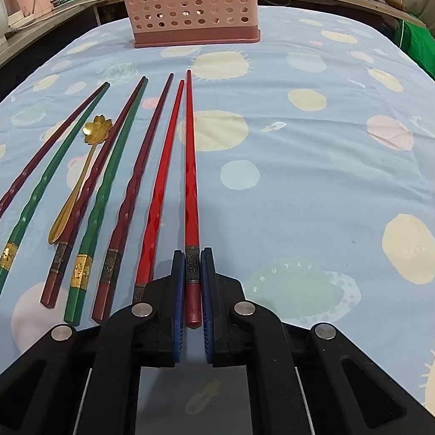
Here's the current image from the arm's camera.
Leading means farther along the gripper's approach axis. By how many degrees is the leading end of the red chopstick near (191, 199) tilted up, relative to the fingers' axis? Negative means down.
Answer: 36
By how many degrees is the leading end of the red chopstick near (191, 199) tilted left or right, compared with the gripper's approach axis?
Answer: left by 2 deg
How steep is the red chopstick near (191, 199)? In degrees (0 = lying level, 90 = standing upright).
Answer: 2 deg
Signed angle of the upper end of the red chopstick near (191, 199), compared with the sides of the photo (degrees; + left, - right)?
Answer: 1
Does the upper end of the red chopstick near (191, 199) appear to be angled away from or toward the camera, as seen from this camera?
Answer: away
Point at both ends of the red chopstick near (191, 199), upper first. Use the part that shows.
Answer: (188, 70) and (194, 328)
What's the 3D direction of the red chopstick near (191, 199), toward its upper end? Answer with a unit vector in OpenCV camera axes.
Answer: [-0.08, -0.83, 0.56]
